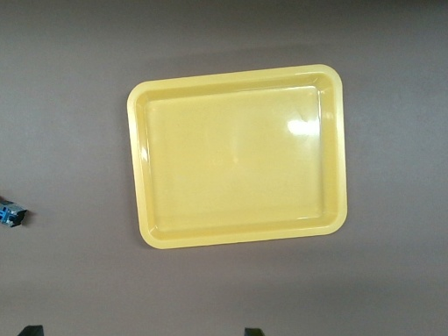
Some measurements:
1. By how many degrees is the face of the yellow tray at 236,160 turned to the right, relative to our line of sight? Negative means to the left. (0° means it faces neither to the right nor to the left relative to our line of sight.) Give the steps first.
Normal (right, down, forward): x=0.13, y=-0.01, z=-0.99
Result: 9
